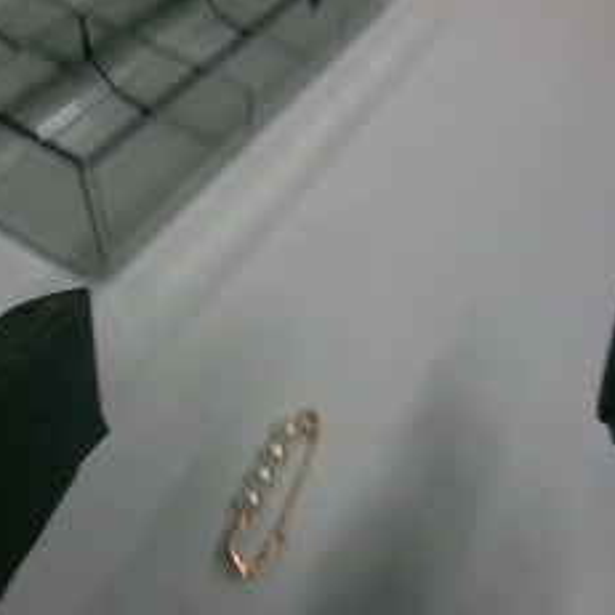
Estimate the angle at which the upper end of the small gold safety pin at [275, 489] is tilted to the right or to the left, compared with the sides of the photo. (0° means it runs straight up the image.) to the right by 24°
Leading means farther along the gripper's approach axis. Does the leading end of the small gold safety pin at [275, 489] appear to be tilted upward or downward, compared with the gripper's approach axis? upward
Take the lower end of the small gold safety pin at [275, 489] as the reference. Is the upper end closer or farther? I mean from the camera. farther
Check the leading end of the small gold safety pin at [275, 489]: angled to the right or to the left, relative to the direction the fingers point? to the right
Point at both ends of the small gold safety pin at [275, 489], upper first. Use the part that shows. [311, 410] and [237, 575]
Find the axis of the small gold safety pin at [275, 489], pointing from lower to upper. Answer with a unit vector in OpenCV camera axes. [0.38, -0.74, 0.55]
